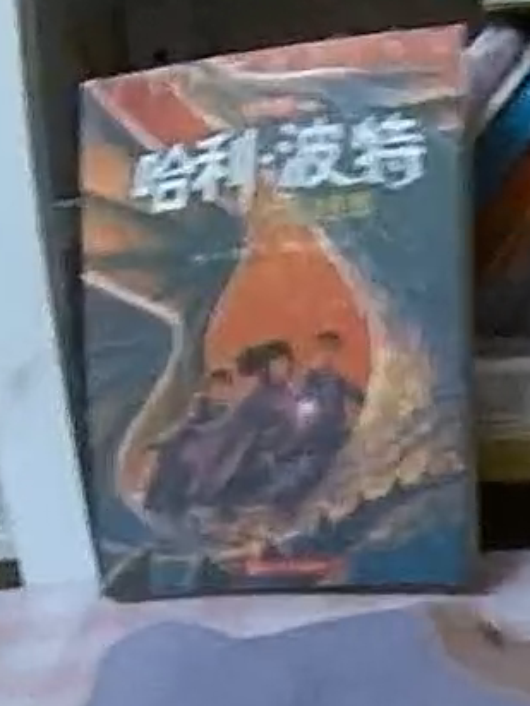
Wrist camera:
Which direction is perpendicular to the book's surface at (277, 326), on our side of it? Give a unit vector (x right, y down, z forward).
x=-0.37, y=0.00, z=-0.93
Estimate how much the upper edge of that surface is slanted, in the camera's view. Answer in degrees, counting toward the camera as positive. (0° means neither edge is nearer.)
-1
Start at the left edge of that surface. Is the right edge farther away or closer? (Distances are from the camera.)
Closer.
